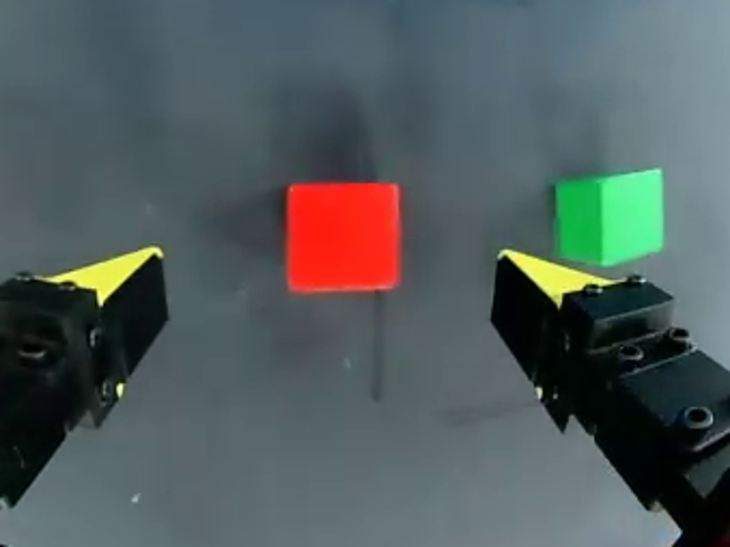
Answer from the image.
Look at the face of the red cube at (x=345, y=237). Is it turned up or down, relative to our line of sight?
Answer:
down
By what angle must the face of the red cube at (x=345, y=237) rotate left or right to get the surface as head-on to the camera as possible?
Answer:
turn it left by 4 degrees
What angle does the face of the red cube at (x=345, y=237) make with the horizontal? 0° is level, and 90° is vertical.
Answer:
3 degrees
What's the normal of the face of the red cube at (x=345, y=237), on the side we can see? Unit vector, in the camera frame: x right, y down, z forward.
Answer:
(0.10, 0.22, -0.97)
